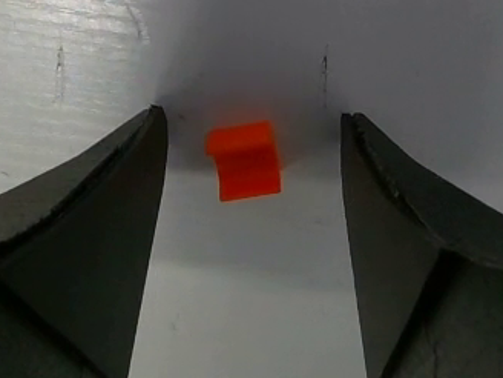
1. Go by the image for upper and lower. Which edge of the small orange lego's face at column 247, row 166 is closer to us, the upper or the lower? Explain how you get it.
Normal (right, down, forward): [-0.05, 0.35, -0.93]
Result: the upper edge
